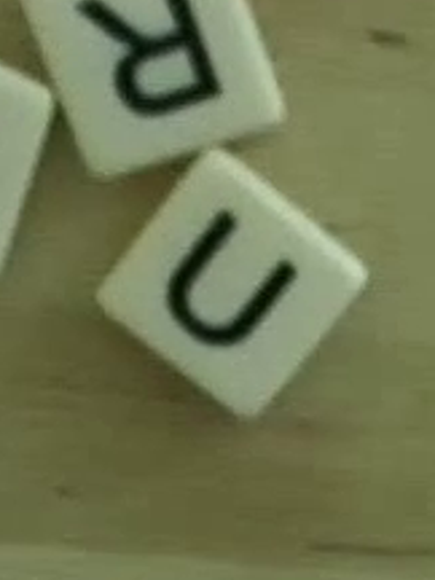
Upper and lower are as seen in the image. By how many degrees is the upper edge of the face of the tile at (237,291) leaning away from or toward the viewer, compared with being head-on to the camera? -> toward by 10°
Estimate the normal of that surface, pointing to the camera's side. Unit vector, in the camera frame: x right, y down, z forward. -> x=-0.12, y=0.18, z=-0.98
